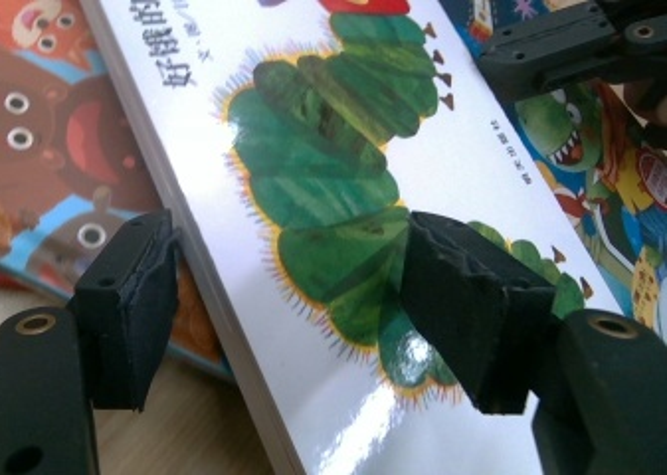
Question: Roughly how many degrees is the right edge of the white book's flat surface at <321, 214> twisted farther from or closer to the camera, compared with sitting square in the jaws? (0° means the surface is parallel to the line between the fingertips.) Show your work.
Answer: Normal (right, down, forward): x=0.50, y=-0.31, z=-0.81
Line between the fingertips: x=0.98, y=0.00, z=0.20
Result: 19 deg farther

